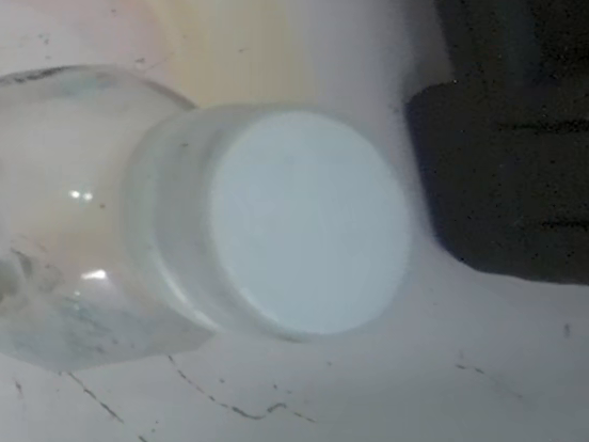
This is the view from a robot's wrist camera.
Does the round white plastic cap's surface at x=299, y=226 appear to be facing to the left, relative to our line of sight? no
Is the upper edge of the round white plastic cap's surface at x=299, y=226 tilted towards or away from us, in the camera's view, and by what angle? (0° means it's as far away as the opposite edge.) 2 deg towards us
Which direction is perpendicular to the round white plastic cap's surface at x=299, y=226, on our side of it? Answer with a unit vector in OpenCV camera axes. x=0.73, y=0.02, z=-0.68
